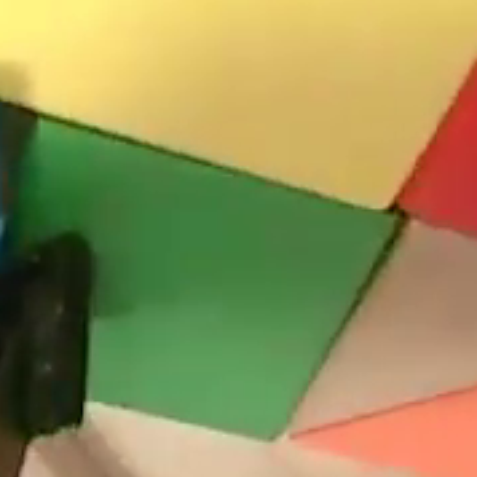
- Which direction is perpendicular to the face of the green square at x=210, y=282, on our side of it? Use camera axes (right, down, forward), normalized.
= (-0.02, 0.72, -0.70)
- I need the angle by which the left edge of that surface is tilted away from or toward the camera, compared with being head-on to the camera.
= 3 degrees away from the camera
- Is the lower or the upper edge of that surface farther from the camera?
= the lower edge
